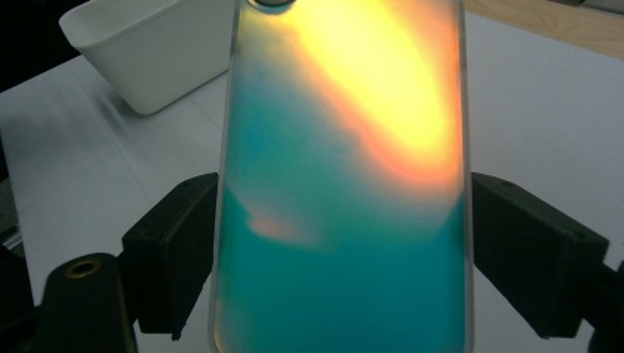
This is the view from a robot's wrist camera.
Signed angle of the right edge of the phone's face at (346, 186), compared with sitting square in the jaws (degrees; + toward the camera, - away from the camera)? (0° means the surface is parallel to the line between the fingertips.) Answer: 2
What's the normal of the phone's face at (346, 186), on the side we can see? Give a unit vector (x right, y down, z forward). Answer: x=-0.02, y=-0.17, z=-0.99
